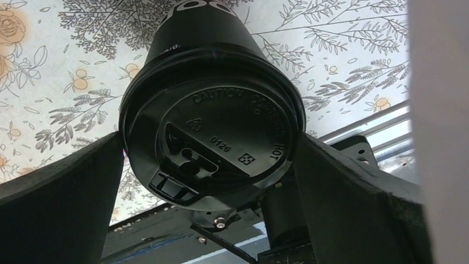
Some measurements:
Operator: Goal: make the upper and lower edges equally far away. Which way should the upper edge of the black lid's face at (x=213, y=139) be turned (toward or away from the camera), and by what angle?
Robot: Turn it 40 deg away from the camera
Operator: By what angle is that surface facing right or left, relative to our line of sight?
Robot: 4 deg right
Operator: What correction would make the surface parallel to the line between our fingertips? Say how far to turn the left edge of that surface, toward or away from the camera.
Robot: Turn it 3 deg away from the camera
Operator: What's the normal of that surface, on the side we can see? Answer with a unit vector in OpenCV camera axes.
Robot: [0.11, 0.62, -0.78]
